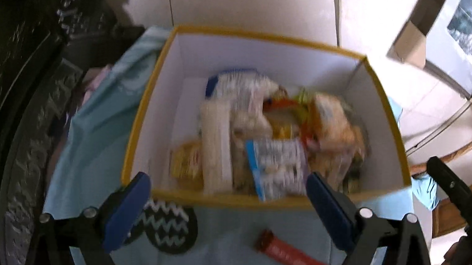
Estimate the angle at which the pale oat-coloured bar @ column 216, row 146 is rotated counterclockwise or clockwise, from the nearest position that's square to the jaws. 3° CCW
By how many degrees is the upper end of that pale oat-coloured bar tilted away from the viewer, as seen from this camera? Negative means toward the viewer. 8
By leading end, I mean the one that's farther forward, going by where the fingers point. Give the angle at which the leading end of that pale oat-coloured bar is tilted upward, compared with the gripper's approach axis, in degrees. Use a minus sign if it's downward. 59
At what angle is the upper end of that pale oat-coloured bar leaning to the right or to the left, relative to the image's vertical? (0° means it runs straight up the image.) 2° left
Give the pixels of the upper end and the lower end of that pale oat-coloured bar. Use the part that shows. column 214, row 98 and column 218, row 193
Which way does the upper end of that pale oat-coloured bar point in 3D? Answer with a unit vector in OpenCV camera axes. x=-0.05, y=-0.98, z=0.19
